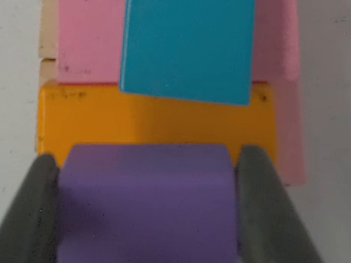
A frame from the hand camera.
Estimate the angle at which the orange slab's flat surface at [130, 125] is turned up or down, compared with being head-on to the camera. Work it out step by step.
Normal (right, down, forward): x=0.14, y=0.24, z=-0.96
Result: 13° down.
